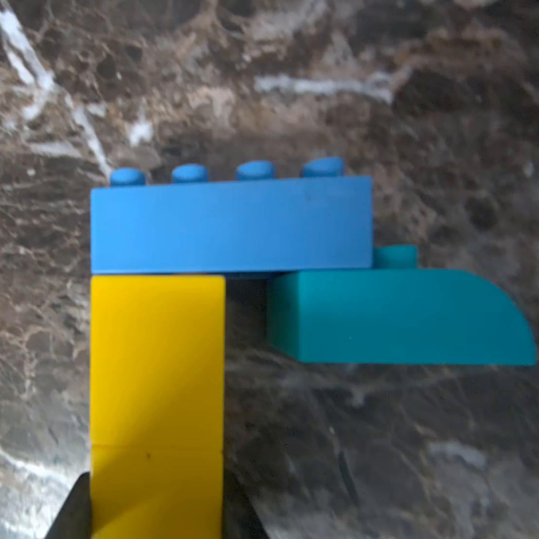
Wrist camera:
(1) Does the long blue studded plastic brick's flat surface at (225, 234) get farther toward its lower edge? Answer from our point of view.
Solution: nope
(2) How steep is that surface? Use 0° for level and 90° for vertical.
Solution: 4°
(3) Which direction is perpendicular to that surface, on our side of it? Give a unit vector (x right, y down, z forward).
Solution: [0.25, -0.07, -0.97]
